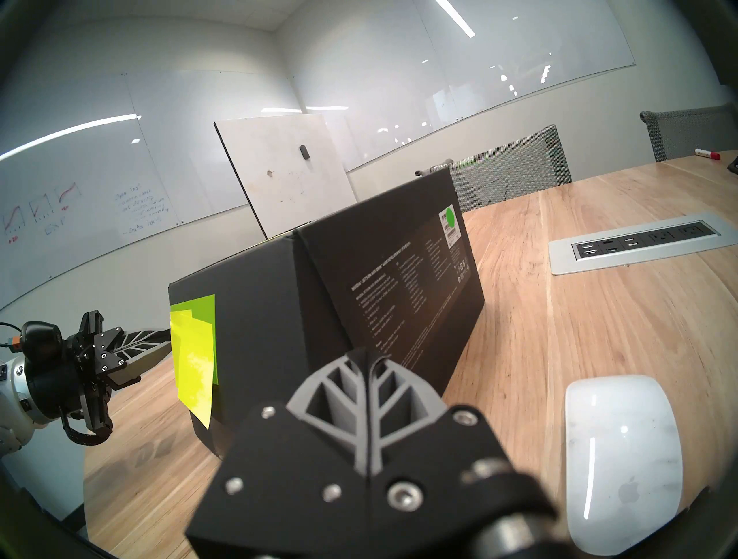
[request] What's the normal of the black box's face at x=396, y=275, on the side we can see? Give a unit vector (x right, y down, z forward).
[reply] (0.76, -0.12, -0.64)
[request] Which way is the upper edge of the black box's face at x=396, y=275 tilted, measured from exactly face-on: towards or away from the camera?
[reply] Away from the camera.
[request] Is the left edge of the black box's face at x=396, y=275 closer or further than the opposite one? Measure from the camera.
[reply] Closer.
